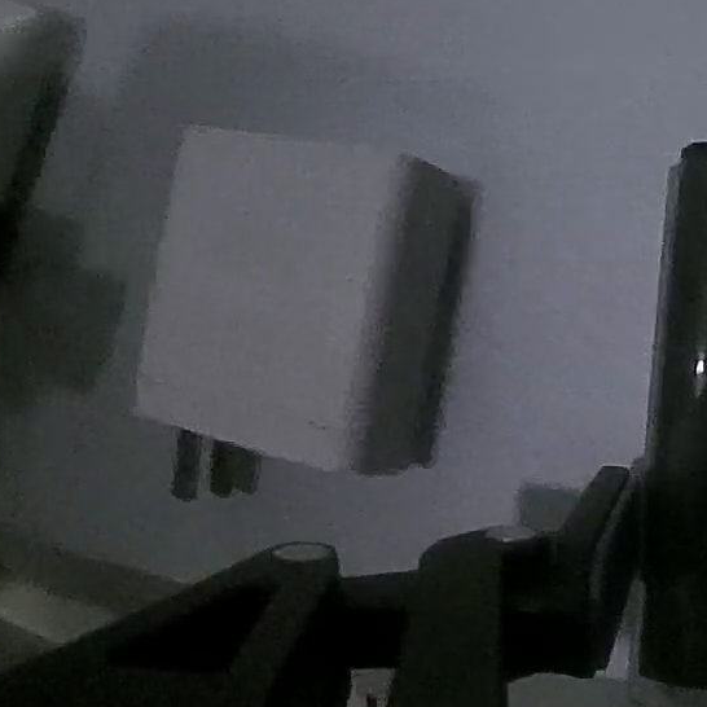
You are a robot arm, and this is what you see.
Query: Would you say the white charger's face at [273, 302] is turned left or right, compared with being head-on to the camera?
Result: left
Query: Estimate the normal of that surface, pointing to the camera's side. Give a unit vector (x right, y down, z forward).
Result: x=-0.46, y=-0.01, z=-0.89
